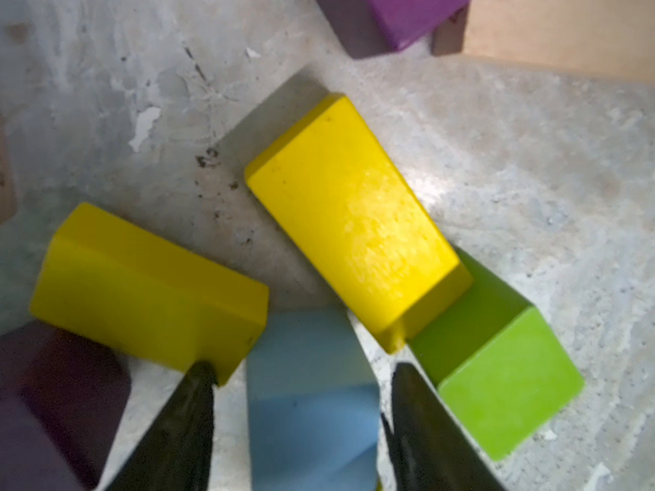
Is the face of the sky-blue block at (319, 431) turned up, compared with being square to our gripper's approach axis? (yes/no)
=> yes
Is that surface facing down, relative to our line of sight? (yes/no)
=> yes
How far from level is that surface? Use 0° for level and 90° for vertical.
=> 4°
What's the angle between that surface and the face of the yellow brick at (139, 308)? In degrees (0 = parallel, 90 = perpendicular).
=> 6°
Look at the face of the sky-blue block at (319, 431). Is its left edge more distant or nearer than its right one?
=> nearer
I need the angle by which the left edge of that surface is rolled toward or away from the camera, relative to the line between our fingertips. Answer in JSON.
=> {"direction": "toward", "degrees": 6}
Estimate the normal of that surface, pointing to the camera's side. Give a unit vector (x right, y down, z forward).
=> (0.17, 0.35, -0.92)
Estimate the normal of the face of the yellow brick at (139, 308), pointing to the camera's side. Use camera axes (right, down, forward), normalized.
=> (0.13, 0.45, -0.88)
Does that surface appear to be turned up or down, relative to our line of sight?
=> down
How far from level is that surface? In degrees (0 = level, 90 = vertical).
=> 5°
